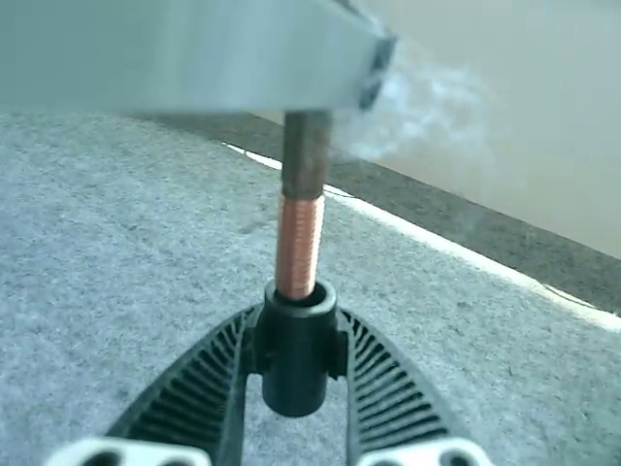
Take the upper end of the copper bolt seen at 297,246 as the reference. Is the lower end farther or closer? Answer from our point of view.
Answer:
Farther.
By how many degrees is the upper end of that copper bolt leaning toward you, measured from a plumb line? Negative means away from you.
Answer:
-12
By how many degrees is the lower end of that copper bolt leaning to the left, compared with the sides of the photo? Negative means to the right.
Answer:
5
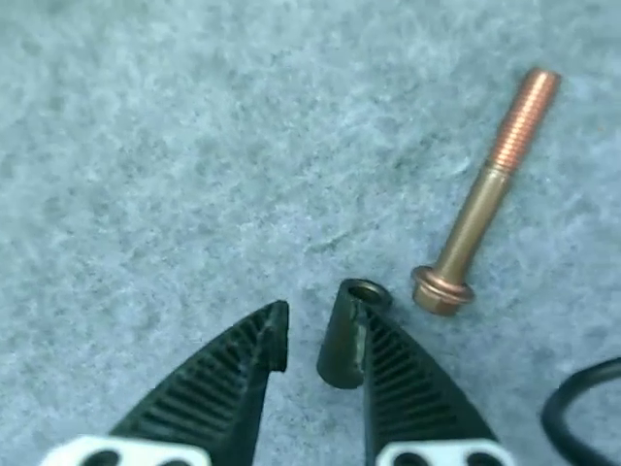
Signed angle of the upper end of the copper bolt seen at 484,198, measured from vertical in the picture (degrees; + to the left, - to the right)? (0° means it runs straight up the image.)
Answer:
-26
